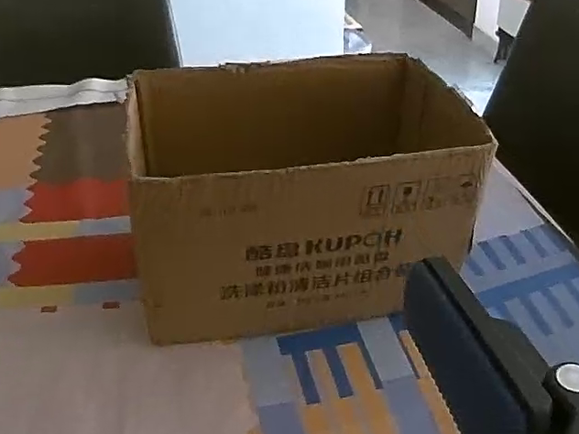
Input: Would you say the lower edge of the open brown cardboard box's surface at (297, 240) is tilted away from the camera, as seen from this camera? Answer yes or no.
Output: Yes.
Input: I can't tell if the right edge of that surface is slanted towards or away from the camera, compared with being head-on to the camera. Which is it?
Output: Away.
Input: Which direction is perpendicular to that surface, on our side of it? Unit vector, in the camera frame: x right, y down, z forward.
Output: x=0.19, y=0.64, z=-0.74
